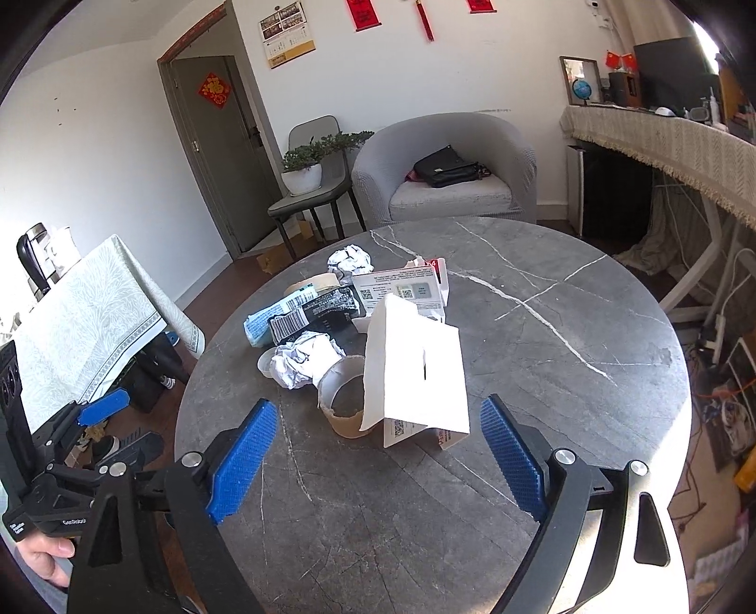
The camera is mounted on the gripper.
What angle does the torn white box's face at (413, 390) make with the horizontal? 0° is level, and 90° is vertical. 45 degrees
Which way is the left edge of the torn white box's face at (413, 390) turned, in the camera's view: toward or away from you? Toward me
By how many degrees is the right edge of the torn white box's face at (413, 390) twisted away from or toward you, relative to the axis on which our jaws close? Away from me by 29 degrees
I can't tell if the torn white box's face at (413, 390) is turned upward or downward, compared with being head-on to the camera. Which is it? Upward
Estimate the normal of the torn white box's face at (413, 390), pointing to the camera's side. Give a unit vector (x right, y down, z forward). x=0.49, y=-0.62, z=-0.62
